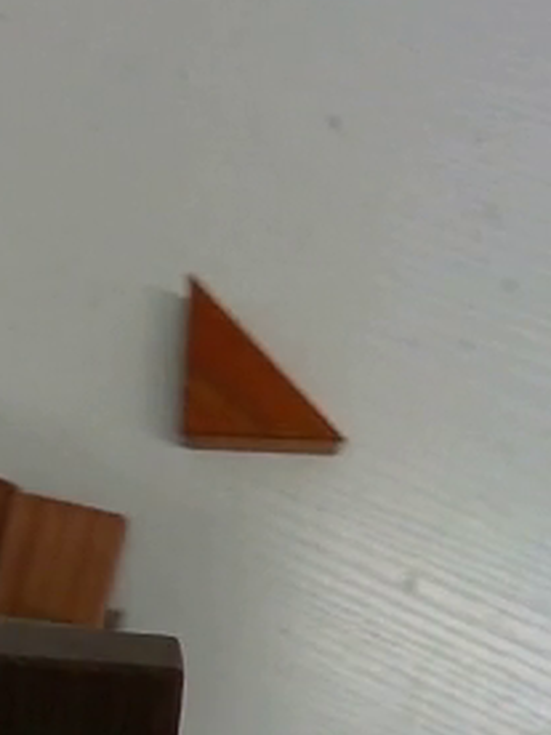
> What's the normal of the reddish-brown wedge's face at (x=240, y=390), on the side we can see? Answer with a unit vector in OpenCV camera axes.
[0.01, -0.17, -0.99]
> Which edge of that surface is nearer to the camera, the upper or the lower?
lower
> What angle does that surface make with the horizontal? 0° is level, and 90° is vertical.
2 degrees
